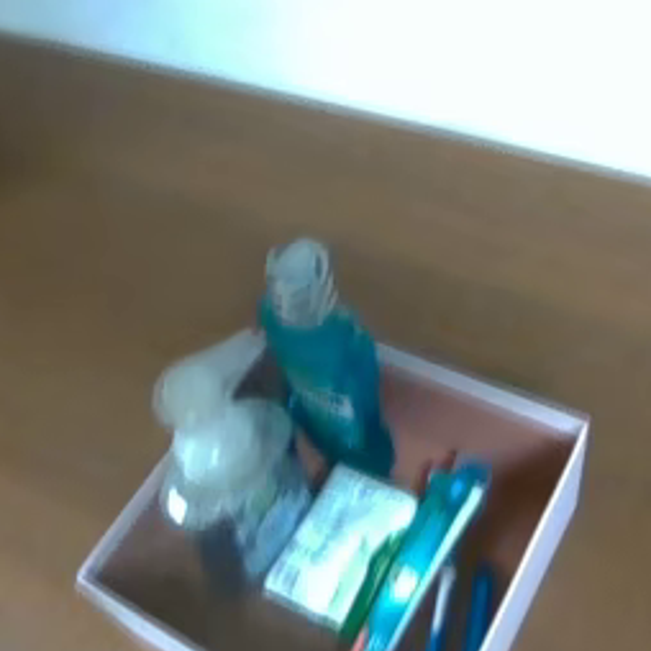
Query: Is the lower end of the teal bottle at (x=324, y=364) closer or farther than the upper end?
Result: farther
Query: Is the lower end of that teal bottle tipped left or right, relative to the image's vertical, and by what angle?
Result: 19 degrees right
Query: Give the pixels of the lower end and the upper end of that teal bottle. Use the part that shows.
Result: (x=365, y=482) and (x=283, y=246)
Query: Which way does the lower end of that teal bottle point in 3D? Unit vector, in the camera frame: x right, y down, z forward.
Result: (0.23, 0.69, 0.68)
